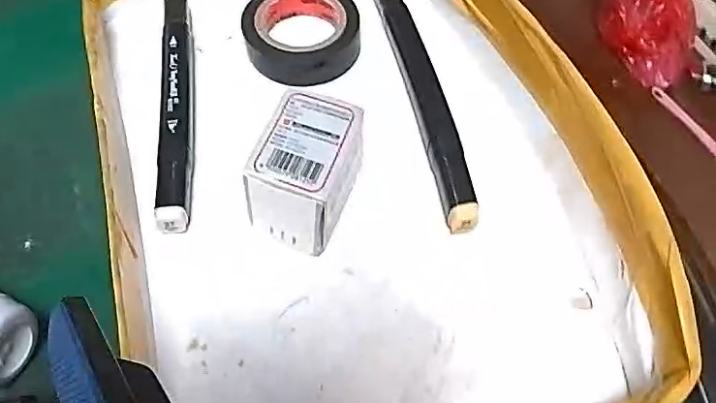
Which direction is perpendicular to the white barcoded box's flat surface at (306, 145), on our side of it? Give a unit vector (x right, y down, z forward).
(0.05, -0.57, -0.82)

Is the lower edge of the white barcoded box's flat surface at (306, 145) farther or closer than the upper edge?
closer

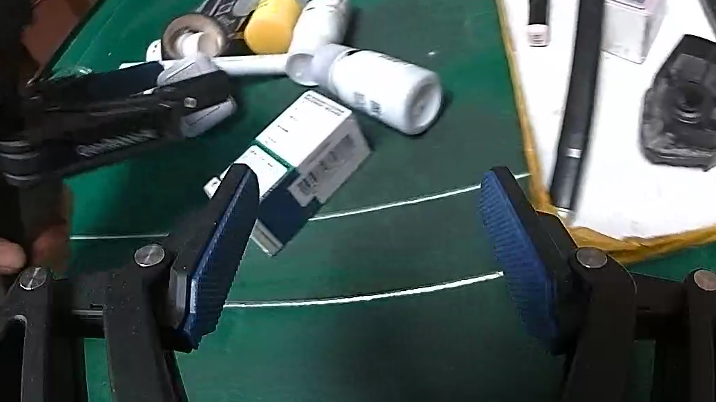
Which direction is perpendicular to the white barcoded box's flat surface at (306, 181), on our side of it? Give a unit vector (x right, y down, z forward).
(0.69, 0.46, -0.56)

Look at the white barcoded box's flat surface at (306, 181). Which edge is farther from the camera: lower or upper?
the lower edge

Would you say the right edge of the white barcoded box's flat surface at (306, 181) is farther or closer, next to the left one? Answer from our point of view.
farther

